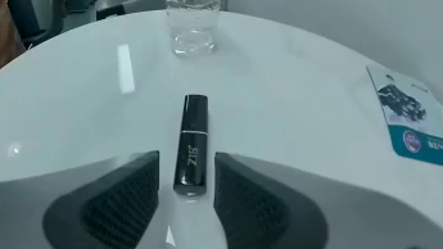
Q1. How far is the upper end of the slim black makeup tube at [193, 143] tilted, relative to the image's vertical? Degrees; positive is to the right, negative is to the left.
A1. 4

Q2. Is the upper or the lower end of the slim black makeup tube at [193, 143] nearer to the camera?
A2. The lower end.

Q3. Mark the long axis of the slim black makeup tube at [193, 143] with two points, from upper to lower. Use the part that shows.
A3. [196, 95] and [189, 195]

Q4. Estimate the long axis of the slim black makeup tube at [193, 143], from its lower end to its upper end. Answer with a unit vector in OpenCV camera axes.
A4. [-0.04, -0.84, 0.54]

